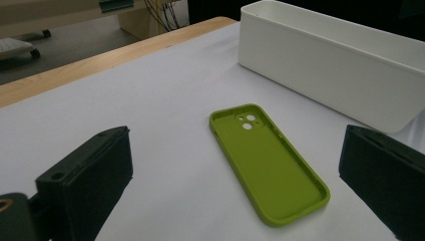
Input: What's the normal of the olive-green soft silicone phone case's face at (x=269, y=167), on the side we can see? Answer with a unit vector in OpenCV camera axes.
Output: x=0.06, y=-0.71, z=-0.70
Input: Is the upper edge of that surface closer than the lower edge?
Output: no
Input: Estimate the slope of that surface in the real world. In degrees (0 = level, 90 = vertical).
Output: 1 degree
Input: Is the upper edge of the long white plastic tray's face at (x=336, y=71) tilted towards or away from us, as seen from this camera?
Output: towards
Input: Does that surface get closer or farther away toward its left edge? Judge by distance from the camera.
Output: farther away
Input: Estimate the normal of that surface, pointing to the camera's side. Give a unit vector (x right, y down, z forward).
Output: x=-0.66, y=0.53, z=-0.53
